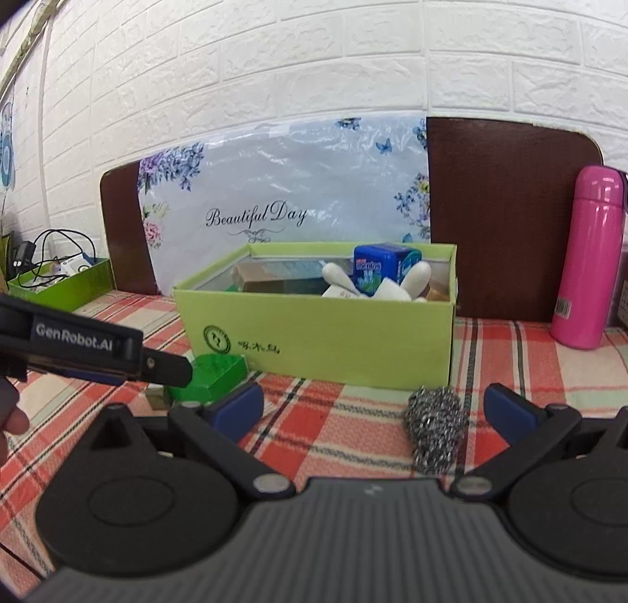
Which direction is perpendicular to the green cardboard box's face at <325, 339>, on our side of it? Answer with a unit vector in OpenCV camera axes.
x=-0.37, y=0.45, z=-0.81
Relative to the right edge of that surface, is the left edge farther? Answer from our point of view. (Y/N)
Y
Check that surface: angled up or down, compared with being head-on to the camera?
down
